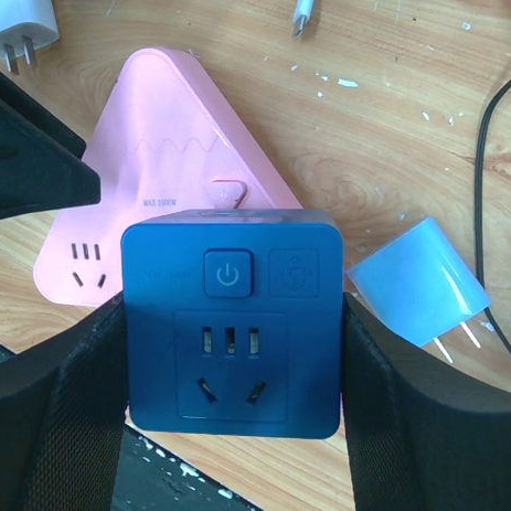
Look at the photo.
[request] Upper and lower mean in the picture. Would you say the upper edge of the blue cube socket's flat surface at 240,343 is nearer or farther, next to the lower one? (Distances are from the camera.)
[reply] Nearer.
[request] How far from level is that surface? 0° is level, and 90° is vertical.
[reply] 12°.
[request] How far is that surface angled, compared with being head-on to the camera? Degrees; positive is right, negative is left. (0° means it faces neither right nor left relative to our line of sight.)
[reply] -7
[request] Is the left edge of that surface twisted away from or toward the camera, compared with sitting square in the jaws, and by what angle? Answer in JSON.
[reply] {"direction": "away", "degrees": 5}
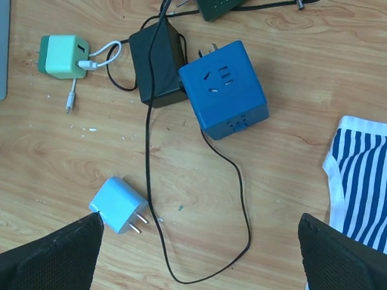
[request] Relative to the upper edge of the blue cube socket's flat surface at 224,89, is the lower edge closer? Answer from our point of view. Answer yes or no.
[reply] Yes.
